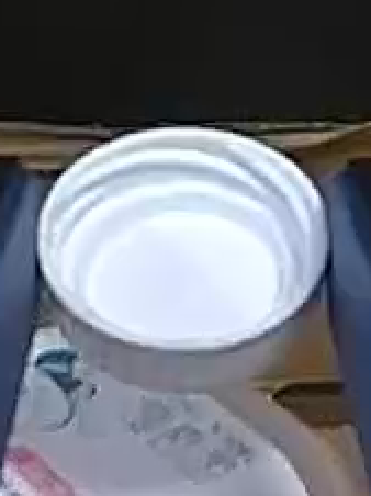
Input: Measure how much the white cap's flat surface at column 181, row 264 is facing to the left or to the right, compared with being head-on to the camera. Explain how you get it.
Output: Normal (right, down, forward): [0.05, -0.40, -0.92]
Result: right by 3 degrees
